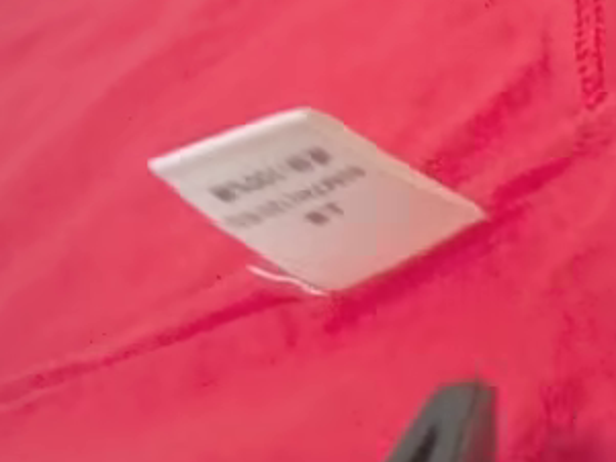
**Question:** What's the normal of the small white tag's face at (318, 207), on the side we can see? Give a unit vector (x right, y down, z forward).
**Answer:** (0.05, 0.76, -0.65)

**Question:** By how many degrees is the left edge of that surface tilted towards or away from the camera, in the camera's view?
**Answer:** 4 deg towards

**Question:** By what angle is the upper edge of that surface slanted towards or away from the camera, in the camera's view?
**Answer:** 48 deg towards

